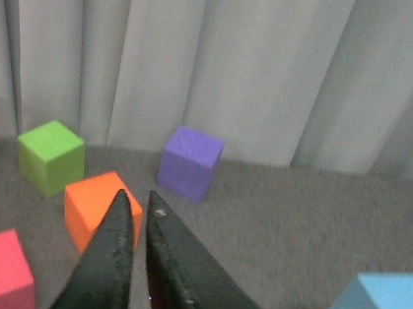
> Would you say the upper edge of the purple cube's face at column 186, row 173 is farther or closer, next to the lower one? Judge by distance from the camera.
closer
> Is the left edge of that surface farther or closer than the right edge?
farther
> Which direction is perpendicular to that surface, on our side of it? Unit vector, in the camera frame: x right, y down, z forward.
[-0.29, 0.53, -0.80]
